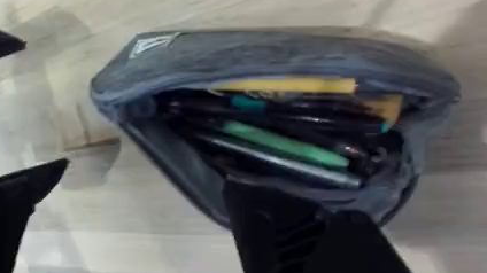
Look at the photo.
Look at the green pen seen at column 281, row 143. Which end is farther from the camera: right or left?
left
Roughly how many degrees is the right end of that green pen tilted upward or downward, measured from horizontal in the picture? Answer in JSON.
{"direction": "down", "degrees": 18}
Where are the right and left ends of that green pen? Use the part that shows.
column 348, row 165 and column 220, row 124
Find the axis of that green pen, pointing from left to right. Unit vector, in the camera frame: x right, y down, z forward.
[0.92, 0.32, -0.24]
